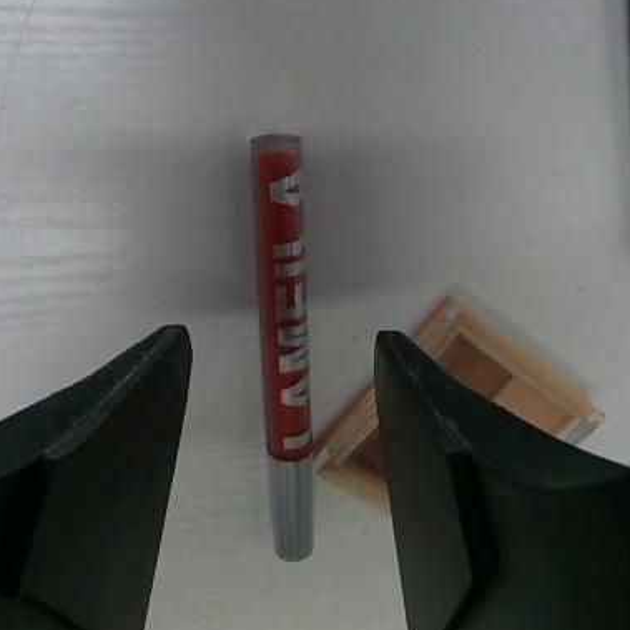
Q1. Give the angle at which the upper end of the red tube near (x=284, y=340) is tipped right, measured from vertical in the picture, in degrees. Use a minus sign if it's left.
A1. -2

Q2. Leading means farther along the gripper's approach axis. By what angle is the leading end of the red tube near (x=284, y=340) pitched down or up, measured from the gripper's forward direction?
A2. up by 61°

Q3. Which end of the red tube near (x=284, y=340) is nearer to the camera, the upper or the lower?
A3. the upper end

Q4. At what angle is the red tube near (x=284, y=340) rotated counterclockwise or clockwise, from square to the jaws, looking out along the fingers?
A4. counterclockwise by 2°

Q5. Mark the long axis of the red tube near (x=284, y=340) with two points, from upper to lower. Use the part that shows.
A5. (x=276, y=135) and (x=293, y=559)

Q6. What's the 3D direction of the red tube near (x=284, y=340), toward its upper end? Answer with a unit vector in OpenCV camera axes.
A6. [-0.02, -0.90, -0.44]

